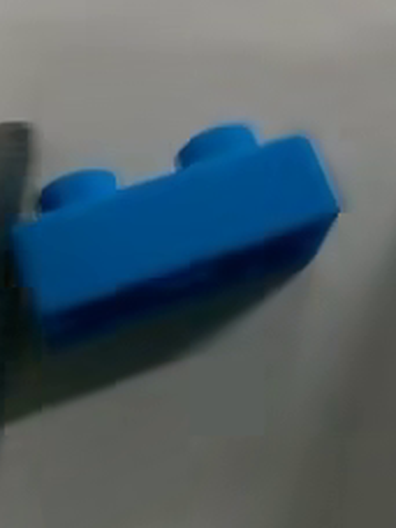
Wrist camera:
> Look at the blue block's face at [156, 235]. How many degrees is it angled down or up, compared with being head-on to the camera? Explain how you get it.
Normal (right, down, forward): [-0.02, -0.19, -0.98]
Result: 13 deg up.
